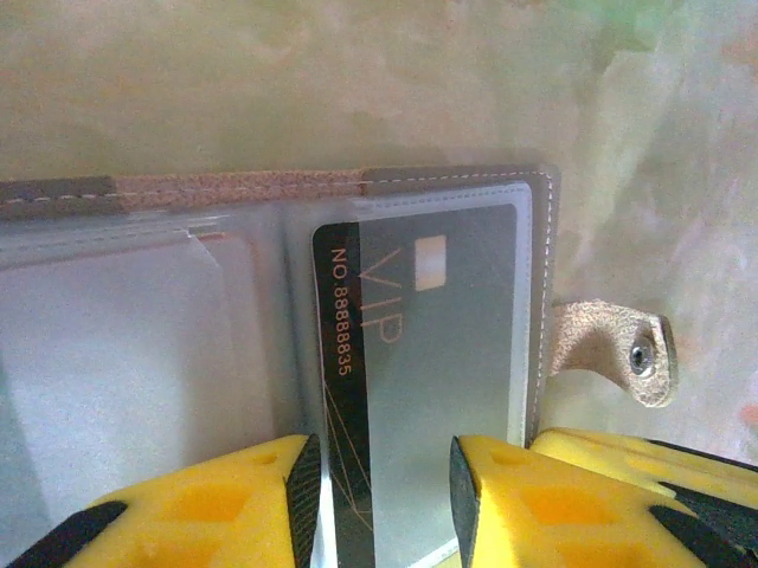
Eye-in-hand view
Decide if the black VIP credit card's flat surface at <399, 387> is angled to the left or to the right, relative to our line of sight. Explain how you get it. Normal (right, down, forward): [0.56, 0.19, -0.81]
Result: Right.
